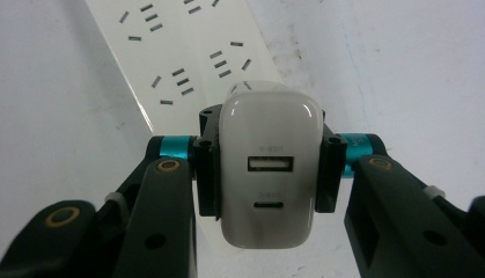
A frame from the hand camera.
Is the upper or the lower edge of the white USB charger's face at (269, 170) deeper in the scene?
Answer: the lower edge
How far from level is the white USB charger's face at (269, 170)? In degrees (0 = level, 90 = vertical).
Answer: 11°
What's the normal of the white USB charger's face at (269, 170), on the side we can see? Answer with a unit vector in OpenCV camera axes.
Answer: (0.01, 0.24, -0.97)
